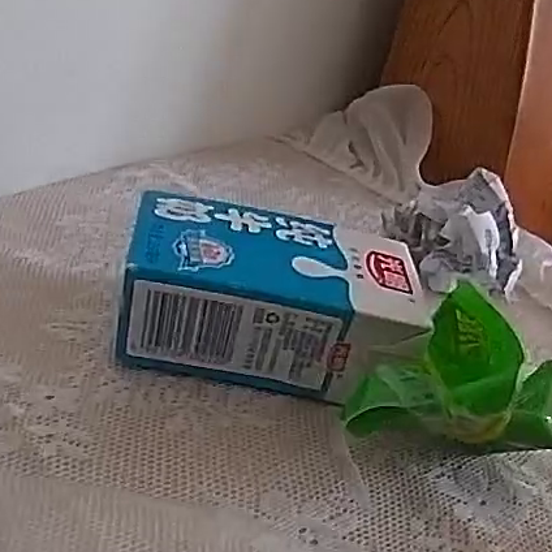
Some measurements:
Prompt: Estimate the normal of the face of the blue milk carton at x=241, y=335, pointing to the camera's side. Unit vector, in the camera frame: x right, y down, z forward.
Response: (0.03, 0.46, -0.89)

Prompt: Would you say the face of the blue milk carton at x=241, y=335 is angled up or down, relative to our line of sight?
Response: Down

